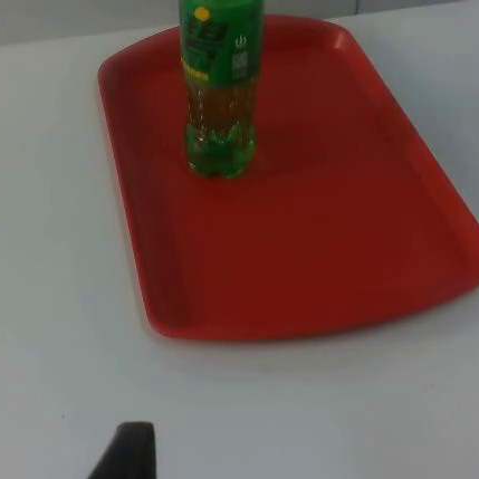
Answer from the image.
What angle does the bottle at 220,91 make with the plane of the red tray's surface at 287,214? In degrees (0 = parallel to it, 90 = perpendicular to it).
84 degrees.
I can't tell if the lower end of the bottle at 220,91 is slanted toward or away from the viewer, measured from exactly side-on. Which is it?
Away from the viewer.
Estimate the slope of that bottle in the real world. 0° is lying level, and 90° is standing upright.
84 degrees.
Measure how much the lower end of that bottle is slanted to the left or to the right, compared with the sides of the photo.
To the left by 1 degree.
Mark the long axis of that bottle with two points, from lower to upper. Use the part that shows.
219,176 and 222,0
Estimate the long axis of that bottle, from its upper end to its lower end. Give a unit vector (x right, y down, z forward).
(-0.04, 0.61, 0.80)
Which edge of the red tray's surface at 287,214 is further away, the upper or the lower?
The upper edge.
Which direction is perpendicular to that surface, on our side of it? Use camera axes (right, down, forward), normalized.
(0.03, -0.68, -0.73)
